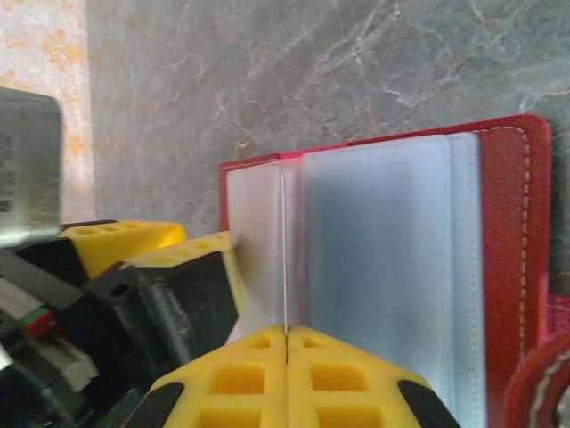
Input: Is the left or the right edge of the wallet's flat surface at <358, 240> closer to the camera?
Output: the right edge
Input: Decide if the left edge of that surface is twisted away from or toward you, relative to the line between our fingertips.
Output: away from me
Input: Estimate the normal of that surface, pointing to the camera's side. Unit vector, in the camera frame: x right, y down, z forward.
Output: x=-0.77, y=0.06, z=-0.64
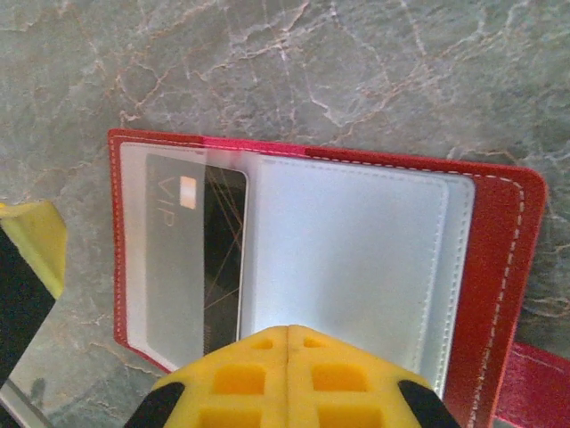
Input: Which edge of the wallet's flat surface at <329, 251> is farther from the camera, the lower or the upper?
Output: the lower edge
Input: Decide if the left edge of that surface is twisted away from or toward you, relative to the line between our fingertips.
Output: away from me
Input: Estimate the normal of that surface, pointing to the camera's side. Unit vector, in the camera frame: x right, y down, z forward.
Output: x=-0.55, y=0.15, z=-0.82
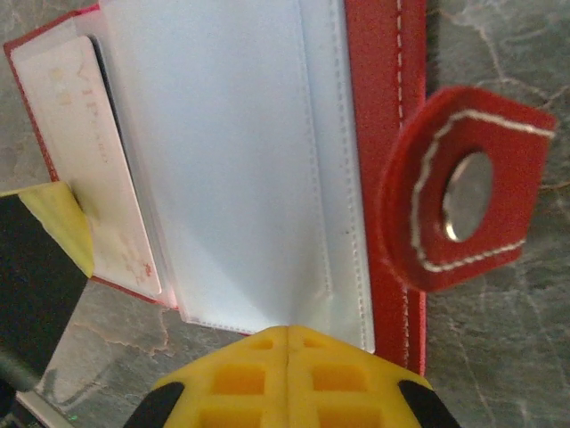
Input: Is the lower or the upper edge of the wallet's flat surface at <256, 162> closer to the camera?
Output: the upper edge
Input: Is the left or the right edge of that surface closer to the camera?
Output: the right edge
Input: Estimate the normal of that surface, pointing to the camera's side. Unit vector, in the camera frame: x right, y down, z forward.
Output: x=-0.47, y=0.34, z=-0.82
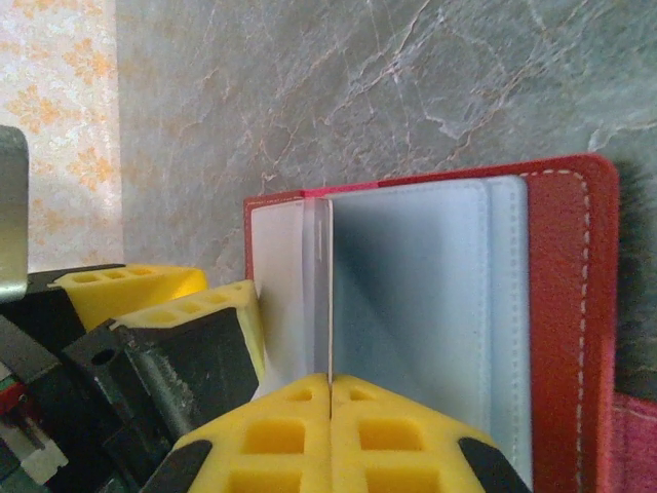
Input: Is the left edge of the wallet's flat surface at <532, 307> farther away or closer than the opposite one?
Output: farther away
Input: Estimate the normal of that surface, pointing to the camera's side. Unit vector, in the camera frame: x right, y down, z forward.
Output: x=-0.66, y=0.06, z=-0.75
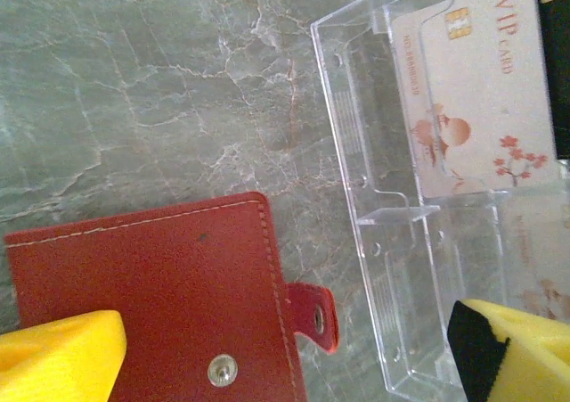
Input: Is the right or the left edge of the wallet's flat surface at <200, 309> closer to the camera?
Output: the left edge
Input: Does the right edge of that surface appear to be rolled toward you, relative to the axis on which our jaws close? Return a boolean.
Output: false
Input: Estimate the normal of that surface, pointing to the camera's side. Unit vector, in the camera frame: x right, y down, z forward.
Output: x=0.43, y=-0.02, z=-0.90
